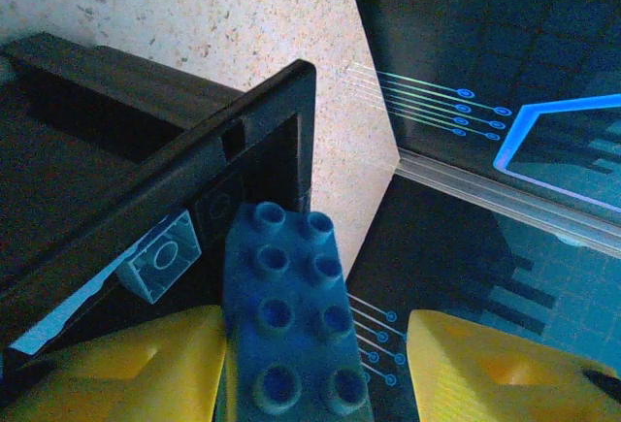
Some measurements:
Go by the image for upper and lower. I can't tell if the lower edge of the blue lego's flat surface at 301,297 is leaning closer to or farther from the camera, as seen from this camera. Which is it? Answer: Closer
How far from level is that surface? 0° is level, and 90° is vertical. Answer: 80°
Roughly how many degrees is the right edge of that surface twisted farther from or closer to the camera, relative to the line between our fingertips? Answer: Farther by 14°
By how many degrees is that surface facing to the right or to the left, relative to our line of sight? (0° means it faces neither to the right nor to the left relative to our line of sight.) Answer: Right by 13°
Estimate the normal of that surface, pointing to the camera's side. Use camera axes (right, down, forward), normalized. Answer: x=0.22, y=-0.67, z=-0.71
